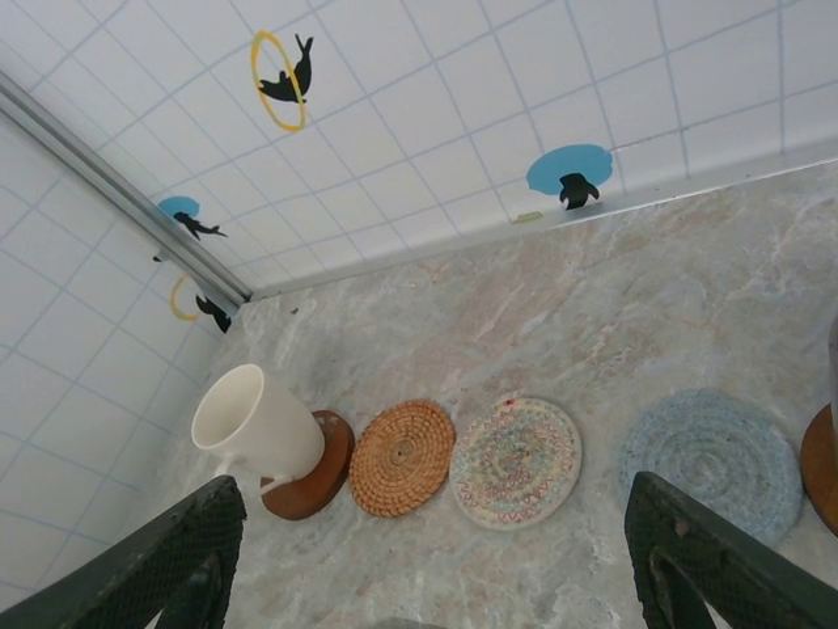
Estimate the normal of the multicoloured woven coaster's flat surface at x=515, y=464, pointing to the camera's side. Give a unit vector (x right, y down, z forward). [-0.53, -0.60, -0.60]
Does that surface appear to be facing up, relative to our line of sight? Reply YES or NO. YES
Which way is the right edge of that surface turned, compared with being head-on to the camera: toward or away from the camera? toward
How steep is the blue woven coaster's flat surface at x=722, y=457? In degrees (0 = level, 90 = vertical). 1 deg
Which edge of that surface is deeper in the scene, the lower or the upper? upper
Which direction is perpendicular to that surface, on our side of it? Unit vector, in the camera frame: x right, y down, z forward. [-0.52, -0.60, -0.60]
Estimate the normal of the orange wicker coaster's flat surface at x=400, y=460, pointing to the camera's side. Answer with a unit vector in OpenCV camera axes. [-0.50, -0.60, -0.62]
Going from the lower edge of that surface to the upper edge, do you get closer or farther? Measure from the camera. farther
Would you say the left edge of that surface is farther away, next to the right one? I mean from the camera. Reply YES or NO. YES
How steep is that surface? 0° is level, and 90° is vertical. 1 deg
